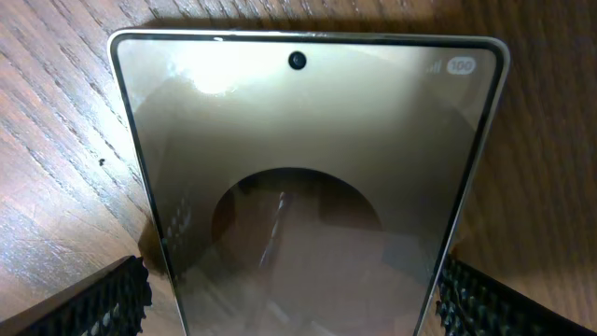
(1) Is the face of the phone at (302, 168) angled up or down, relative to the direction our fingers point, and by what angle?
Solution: 3° down.
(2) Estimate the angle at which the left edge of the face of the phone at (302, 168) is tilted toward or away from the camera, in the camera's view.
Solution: 3° away from the camera.
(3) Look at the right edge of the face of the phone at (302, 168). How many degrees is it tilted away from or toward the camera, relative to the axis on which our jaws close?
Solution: 3° toward the camera.
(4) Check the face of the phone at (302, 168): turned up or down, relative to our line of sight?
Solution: Down.
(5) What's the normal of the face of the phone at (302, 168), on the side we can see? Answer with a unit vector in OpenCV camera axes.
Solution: (-0.06, 0.49, -0.87)
